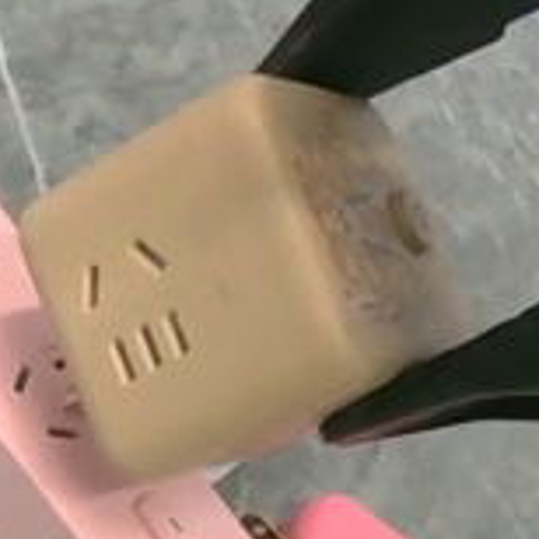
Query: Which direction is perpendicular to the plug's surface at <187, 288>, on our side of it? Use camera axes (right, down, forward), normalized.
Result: [-0.48, 0.01, -0.88]
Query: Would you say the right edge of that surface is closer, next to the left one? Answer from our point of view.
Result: Yes.
